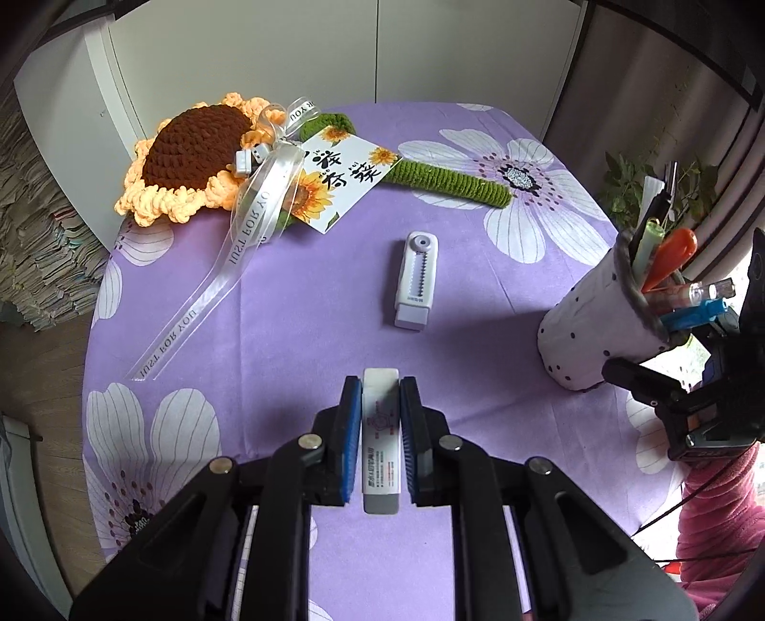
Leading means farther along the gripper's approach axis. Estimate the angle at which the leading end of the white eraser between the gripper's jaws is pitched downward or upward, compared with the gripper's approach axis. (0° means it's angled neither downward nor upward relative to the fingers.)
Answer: 55° up
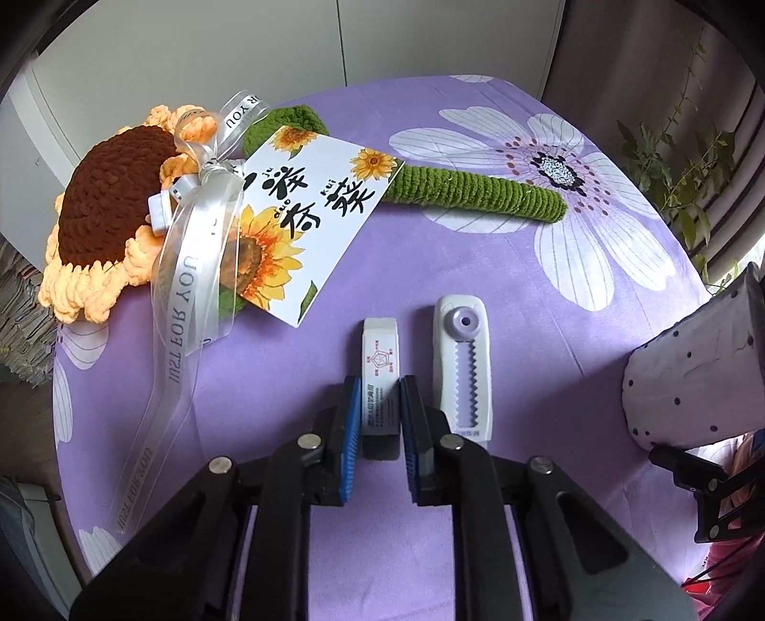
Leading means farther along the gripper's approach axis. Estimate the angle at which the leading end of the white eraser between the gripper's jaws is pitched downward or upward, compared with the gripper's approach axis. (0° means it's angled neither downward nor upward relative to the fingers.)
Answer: 50° up
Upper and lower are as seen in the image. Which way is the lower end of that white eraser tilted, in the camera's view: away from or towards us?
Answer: Towards
